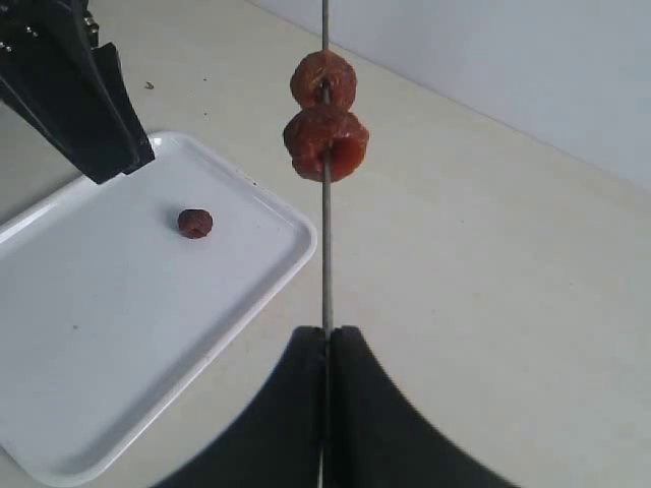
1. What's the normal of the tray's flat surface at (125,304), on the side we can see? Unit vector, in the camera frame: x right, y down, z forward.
[0.15, -0.56, -0.81]
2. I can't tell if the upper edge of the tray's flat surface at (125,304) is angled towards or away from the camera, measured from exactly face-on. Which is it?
away
